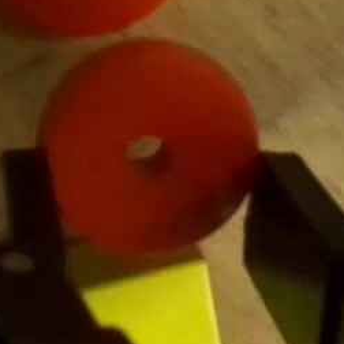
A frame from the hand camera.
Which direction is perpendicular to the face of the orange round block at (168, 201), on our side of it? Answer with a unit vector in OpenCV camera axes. [0.21, 0.32, -0.92]
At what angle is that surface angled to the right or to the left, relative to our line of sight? 13 degrees right
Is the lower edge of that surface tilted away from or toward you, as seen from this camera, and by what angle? 21 degrees away
